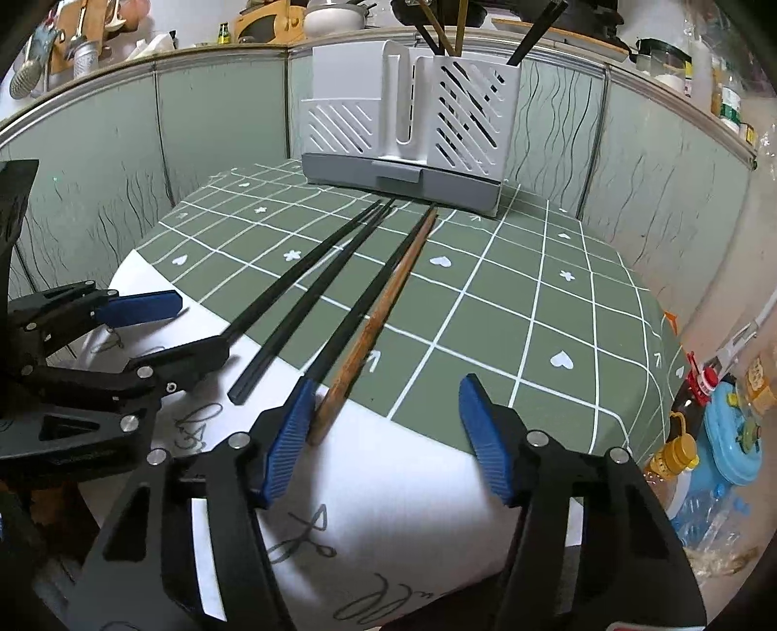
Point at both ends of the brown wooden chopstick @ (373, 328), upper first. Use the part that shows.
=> (436, 210) and (310, 444)
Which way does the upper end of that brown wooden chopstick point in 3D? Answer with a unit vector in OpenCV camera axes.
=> (0.33, -0.64, 0.70)
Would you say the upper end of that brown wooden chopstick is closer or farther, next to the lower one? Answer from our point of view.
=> Farther
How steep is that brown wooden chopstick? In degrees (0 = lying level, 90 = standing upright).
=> 1°
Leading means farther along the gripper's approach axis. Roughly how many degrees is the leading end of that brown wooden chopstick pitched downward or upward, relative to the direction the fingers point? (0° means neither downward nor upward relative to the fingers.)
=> Upward by 27°
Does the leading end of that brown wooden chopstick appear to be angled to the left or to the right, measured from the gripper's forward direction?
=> To the right
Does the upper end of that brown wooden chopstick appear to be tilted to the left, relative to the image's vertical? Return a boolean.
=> False
